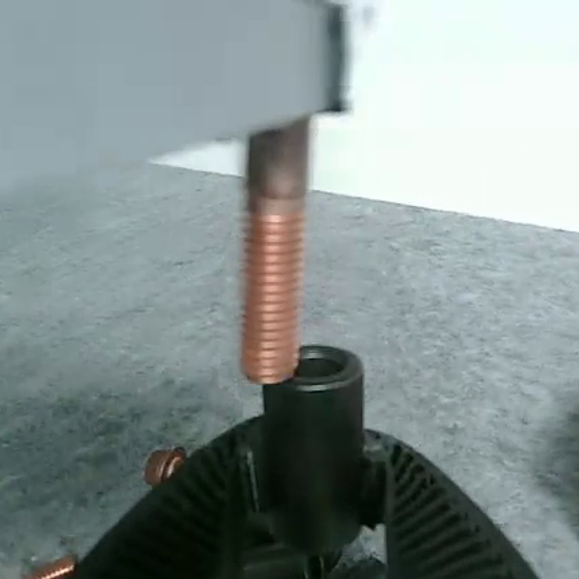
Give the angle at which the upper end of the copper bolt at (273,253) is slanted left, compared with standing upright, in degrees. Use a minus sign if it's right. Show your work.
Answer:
Ends: upper (281,117); lower (266,383)
Axis, lower to upper (right, down, forward): x=0.07, y=-0.93, z=-0.36
Up: x=-0.09, y=-0.86, z=-0.49
Result: -10
